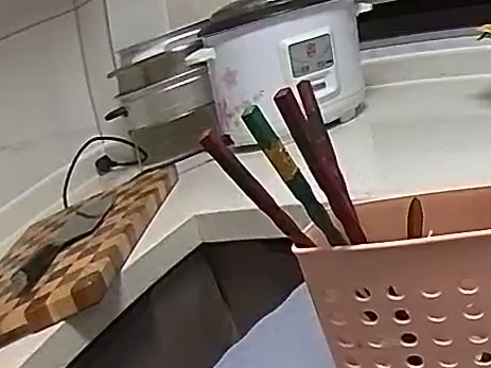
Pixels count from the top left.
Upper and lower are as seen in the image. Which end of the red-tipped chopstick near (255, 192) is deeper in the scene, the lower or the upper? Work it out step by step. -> Ends: upper (203, 133); lower (309, 250)
Axis, lower to upper (right, down, forward): (-0.66, -0.69, -0.29)
Result: the lower end
